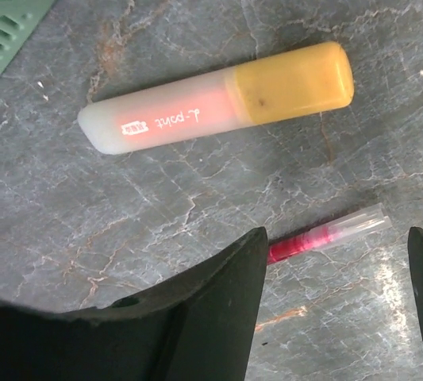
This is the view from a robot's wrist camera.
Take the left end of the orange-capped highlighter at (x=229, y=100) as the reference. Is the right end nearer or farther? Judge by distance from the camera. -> nearer
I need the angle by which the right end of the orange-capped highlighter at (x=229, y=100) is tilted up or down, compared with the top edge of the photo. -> up by 13 degrees
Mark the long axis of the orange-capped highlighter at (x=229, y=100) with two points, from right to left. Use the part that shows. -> (x=352, y=72) and (x=83, y=134)
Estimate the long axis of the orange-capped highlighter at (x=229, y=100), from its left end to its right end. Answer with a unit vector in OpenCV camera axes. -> (0.83, -0.15, -0.54)
